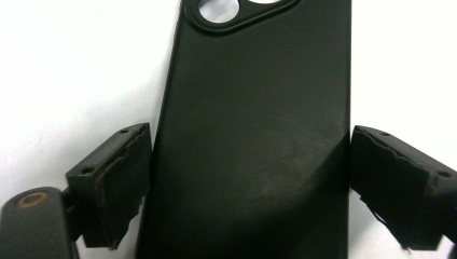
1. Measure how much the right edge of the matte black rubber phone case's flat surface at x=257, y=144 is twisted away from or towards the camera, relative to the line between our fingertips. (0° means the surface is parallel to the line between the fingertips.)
0°
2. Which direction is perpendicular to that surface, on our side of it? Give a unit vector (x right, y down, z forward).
(0.00, -0.17, -0.98)
